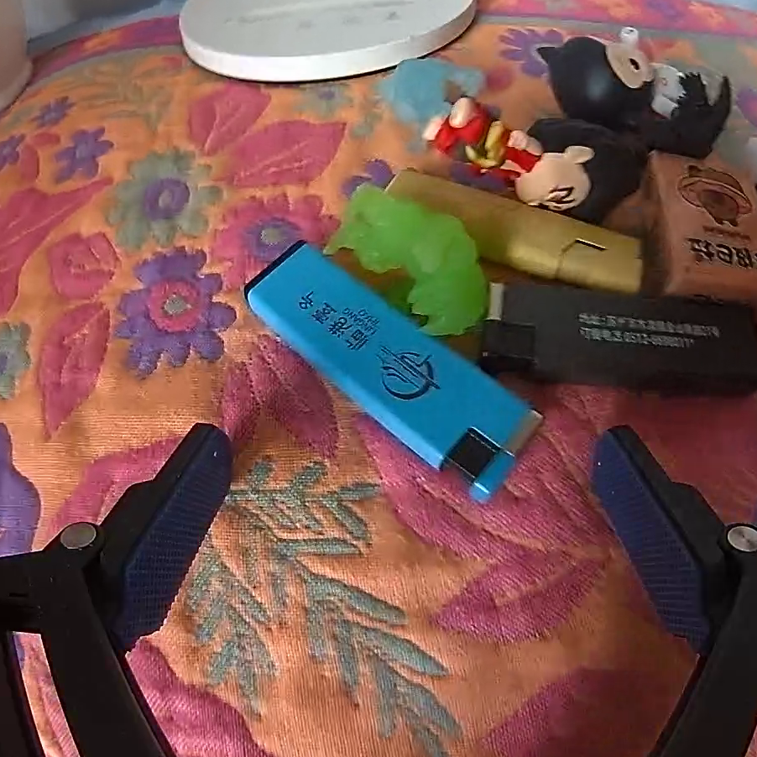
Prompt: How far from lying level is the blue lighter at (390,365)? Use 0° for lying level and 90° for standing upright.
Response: 1°

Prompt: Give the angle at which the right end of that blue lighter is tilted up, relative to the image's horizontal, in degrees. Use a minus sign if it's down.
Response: -39

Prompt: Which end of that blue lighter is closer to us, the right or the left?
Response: the right end

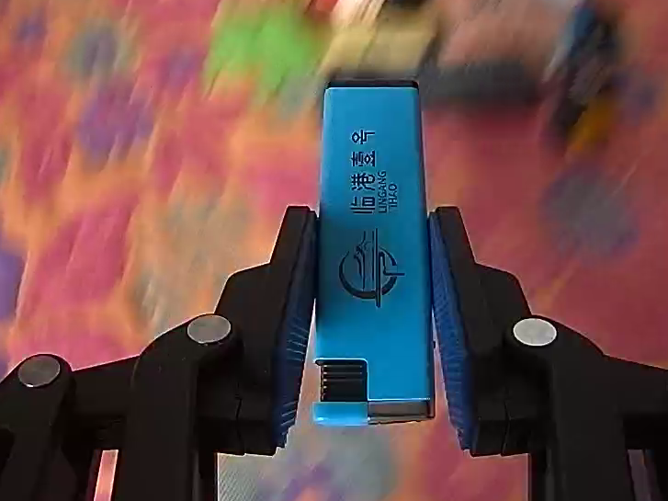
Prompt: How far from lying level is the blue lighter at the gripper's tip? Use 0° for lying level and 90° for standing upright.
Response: 2°

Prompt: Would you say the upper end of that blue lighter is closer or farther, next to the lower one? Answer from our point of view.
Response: farther

